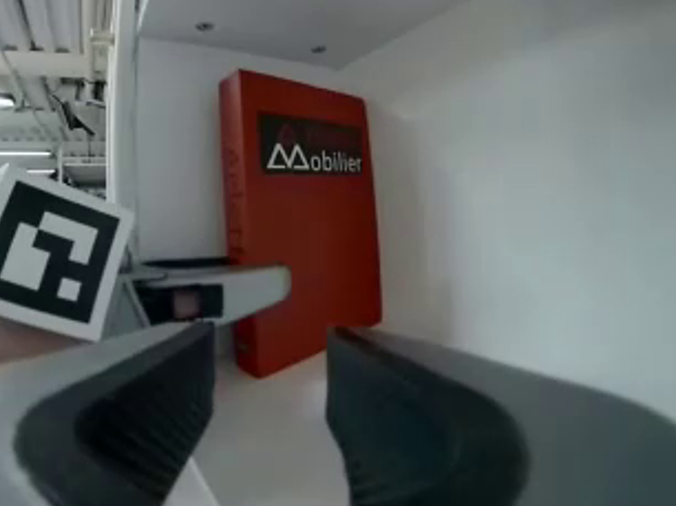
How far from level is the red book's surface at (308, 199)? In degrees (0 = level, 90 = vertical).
90°
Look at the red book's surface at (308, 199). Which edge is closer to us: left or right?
The left edge
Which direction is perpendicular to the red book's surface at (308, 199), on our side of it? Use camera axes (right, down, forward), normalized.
[0.64, 0.07, -0.76]
